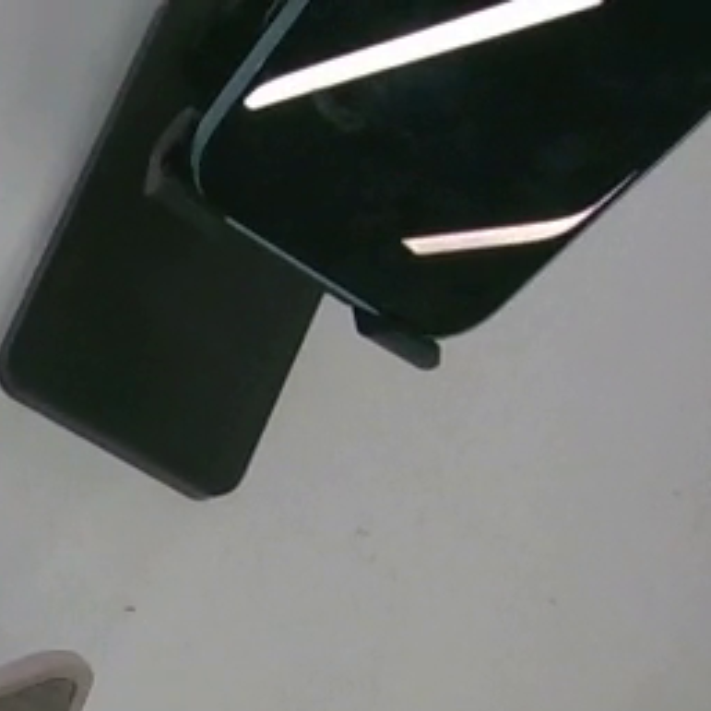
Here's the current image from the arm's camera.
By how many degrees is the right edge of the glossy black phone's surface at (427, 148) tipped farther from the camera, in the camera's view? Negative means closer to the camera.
13

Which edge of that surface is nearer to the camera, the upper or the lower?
The upper edge

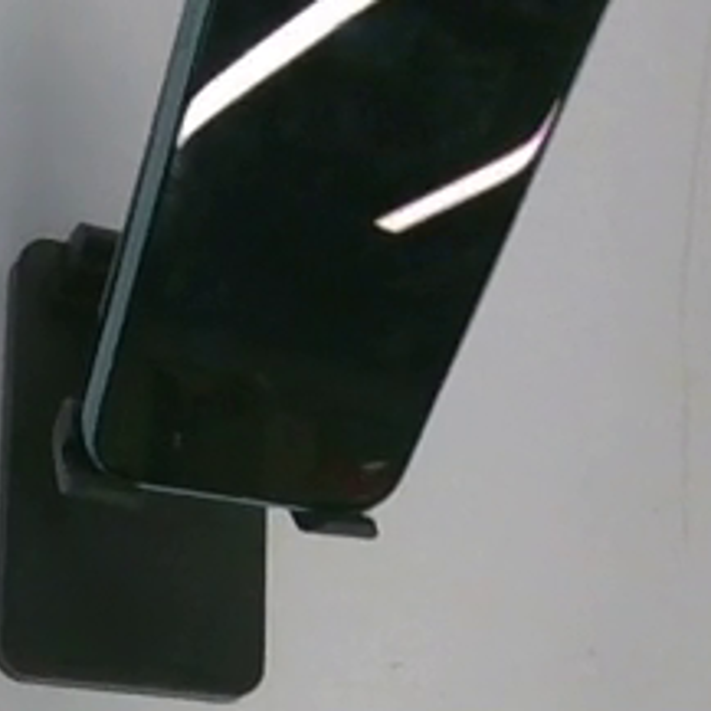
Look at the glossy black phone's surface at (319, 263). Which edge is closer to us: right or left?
The left edge

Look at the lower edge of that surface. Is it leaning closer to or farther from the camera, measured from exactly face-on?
Farther from the camera

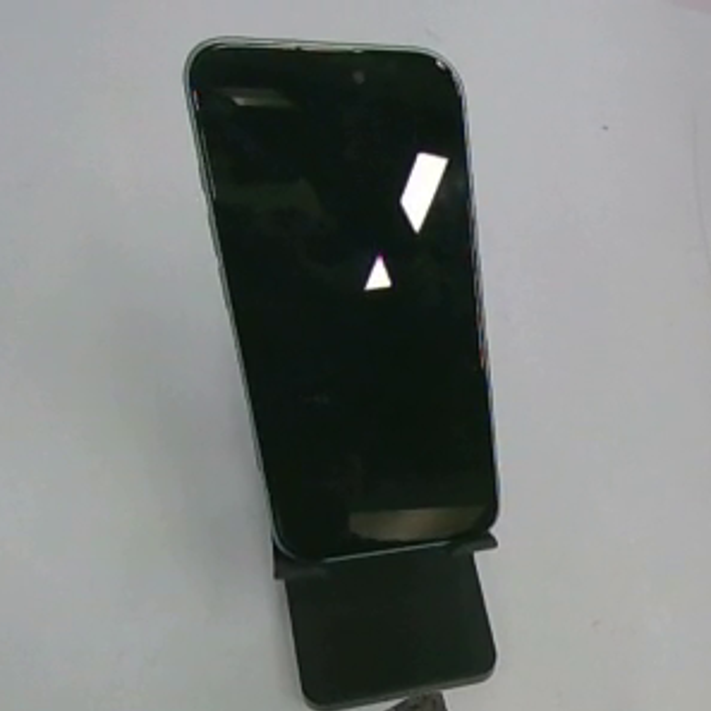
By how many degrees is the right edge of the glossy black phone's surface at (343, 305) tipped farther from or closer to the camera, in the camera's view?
Farther from the camera by 2 degrees

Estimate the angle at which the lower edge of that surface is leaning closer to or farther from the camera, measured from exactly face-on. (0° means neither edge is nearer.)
Farther from the camera by 8 degrees

